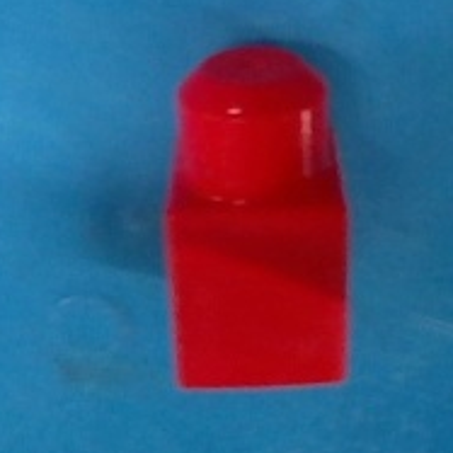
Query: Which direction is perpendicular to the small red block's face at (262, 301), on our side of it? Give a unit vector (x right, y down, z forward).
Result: (-0.05, 0.52, -0.85)
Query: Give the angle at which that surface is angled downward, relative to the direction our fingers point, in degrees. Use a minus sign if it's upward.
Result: 12
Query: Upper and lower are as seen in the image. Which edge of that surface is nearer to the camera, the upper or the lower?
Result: the upper edge
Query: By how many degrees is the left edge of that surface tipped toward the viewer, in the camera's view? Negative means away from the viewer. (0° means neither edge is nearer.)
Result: -1
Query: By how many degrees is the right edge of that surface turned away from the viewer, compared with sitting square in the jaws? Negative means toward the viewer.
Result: -1
